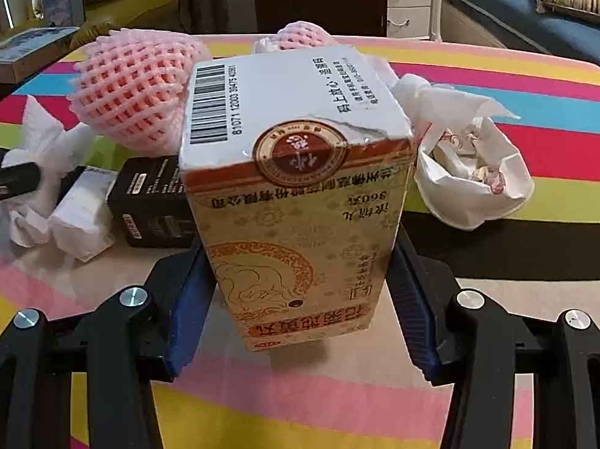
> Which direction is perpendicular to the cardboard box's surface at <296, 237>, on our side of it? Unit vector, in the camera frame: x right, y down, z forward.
[0.18, 0.74, -0.64]
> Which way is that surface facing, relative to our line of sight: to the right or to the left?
Right.
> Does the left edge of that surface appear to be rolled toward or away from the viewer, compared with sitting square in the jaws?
Toward.
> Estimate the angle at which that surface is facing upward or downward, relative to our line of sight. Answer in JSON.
{"direction": "down", "degrees": 51}
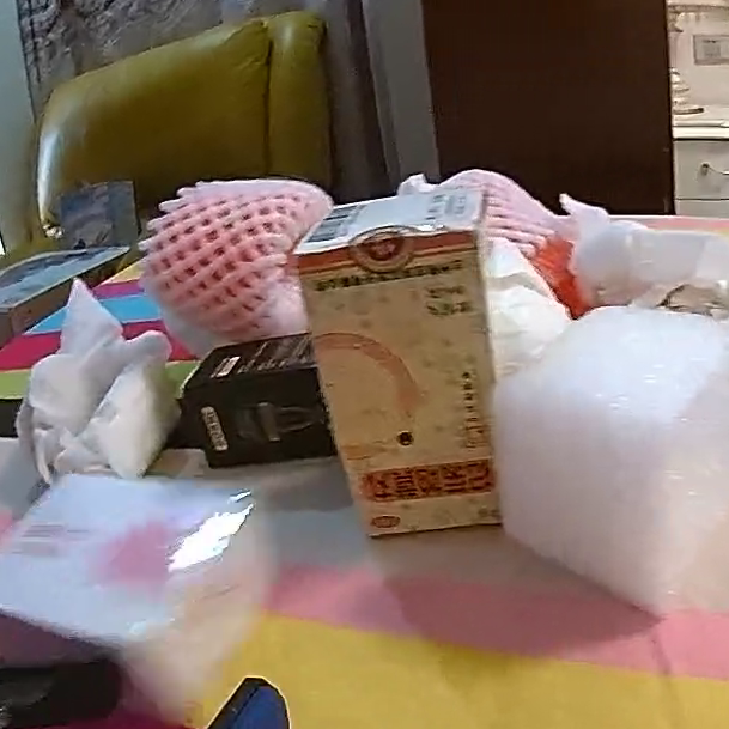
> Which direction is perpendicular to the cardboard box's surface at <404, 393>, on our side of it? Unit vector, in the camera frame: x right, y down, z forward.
[-0.17, 0.43, -0.88]
